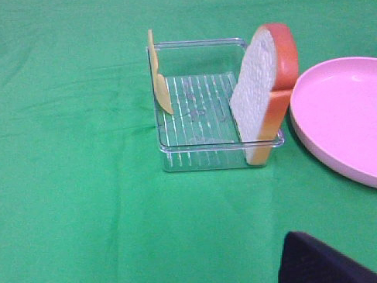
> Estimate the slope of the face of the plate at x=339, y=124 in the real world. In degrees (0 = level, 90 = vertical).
1 deg
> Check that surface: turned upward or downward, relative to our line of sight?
up
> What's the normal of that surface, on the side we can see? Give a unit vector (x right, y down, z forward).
[0.06, -0.66, -0.75]
